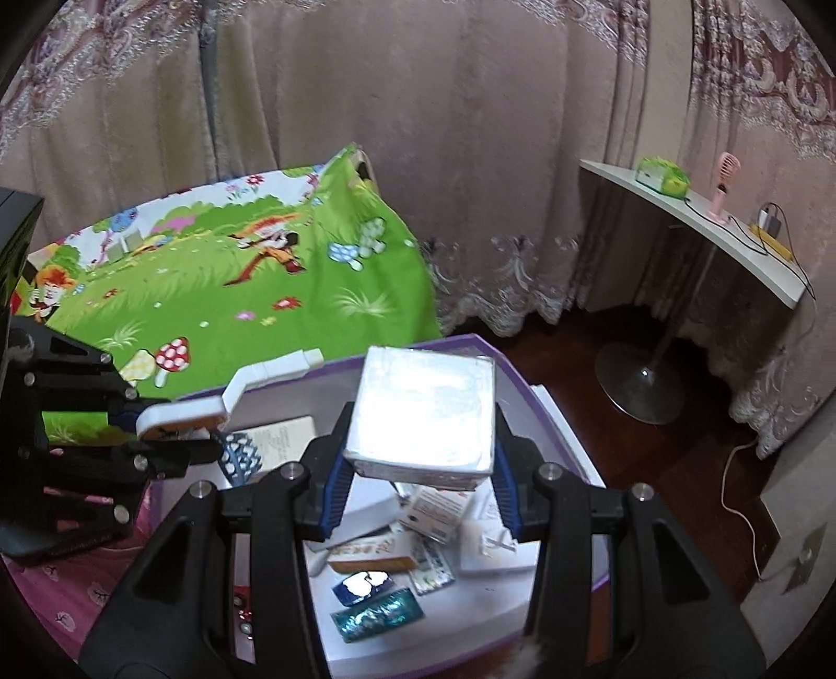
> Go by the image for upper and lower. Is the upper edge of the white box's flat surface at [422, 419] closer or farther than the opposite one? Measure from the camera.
Farther
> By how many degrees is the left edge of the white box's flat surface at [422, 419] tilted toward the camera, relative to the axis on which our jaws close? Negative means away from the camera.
-1
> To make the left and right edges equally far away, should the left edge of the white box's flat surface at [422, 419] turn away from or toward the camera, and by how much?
0 degrees
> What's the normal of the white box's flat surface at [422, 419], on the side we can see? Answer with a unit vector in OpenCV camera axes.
[-0.02, -0.53, -0.85]
